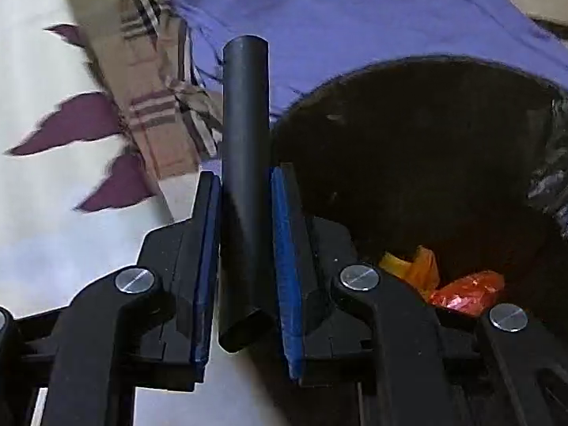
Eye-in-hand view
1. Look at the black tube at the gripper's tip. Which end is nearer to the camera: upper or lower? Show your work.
Ends: upper (245, 35); lower (246, 352)
Axis, lower to upper (right, down, forward): (-0.04, -0.91, 0.40)
Result: Lower.
